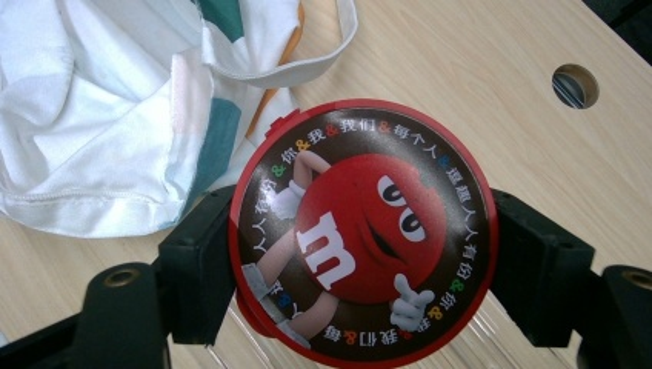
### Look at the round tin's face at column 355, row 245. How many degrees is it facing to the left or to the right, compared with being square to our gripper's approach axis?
To the right by 2°

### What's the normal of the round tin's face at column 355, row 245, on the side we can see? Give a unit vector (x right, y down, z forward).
x=0.04, y=-0.03, z=-1.00

